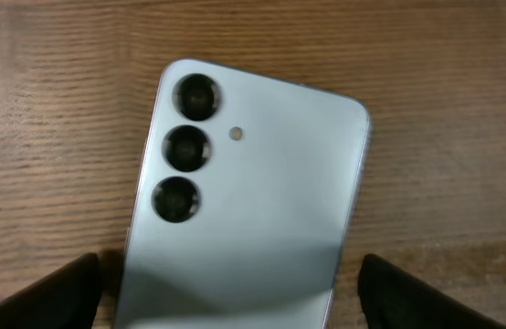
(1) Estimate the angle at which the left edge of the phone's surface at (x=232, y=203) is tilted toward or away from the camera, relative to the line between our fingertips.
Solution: toward by 5°
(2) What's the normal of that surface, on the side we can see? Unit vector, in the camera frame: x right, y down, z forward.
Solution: [0.15, 0.02, -0.99]
